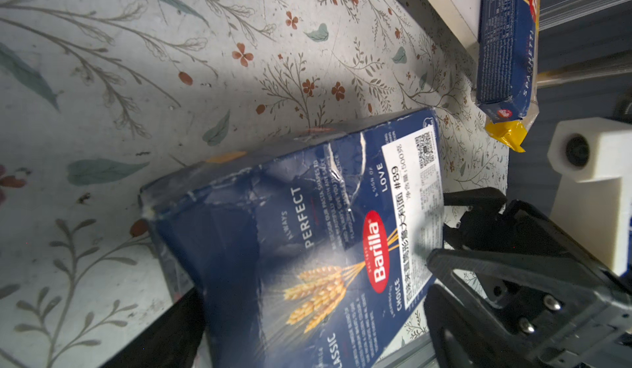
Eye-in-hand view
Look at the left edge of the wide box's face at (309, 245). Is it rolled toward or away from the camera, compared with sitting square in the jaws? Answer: Toward
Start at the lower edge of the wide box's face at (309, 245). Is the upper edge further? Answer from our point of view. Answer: Nope
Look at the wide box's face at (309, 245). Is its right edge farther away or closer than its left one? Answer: Farther away
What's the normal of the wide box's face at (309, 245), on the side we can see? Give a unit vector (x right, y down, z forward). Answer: [0.57, 0.08, -0.82]
